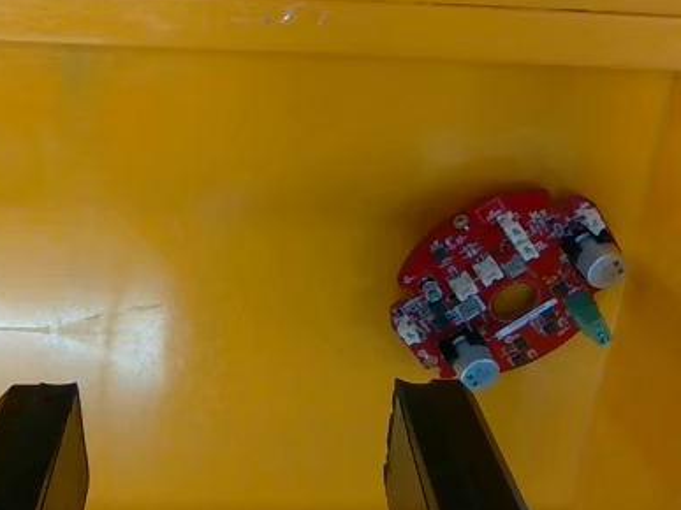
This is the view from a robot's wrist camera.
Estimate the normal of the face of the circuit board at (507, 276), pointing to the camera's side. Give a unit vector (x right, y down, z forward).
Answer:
(0.29, 0.60, -0.74)
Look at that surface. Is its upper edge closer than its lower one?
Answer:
yep
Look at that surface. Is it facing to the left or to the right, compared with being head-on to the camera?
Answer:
right
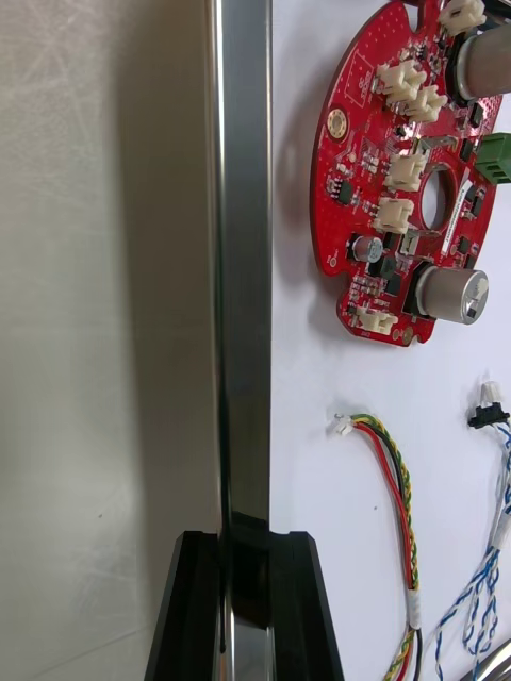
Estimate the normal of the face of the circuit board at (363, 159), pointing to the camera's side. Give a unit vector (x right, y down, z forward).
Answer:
(0.53, 0.24, -0.82)
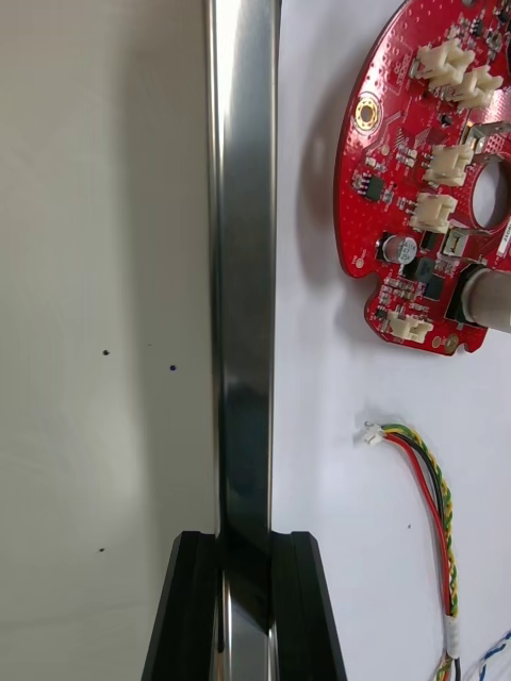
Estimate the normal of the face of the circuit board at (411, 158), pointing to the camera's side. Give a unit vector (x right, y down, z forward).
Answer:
(0.34, 0.27, -0.90)
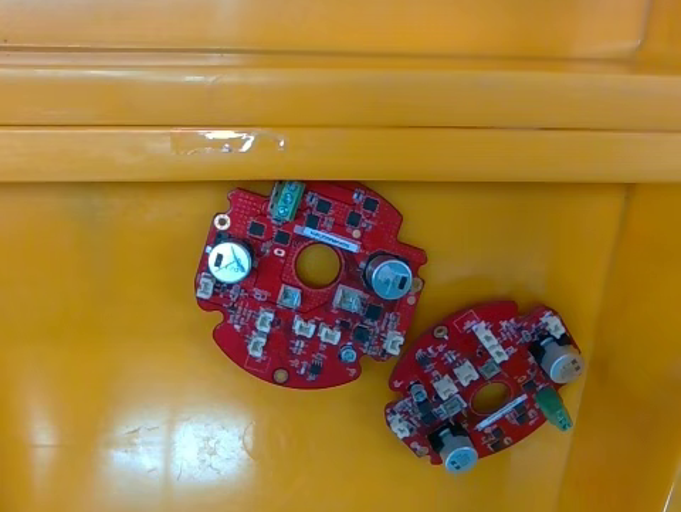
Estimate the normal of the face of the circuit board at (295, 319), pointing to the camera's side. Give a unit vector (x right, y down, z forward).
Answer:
(0.14, 0.14, -0.98)
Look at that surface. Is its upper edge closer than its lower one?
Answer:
yep
